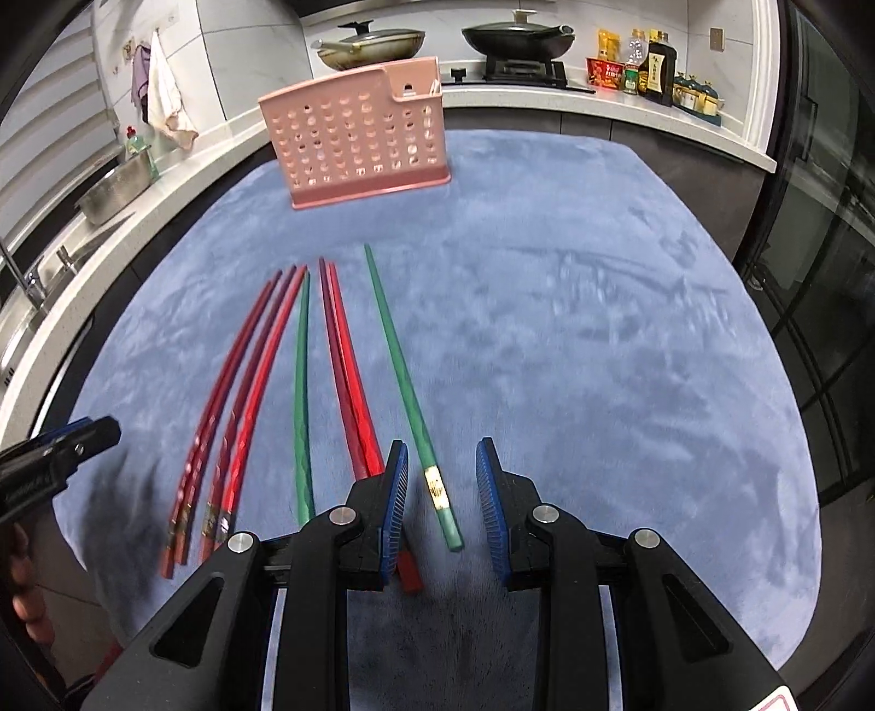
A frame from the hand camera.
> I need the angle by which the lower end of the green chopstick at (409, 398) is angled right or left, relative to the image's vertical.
17 degrees right.
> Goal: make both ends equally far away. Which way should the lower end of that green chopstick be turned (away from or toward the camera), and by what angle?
Turn it 42 degrees away from the camera.
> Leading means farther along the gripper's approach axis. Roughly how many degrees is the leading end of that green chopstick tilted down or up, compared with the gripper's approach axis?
38 degrees up.
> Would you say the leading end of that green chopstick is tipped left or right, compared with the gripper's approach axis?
Left.
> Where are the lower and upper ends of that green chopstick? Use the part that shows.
(457, 550) and (366, 244)
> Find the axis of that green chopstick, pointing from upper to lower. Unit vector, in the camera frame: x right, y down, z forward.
[0.28, 0.74, -0.61]
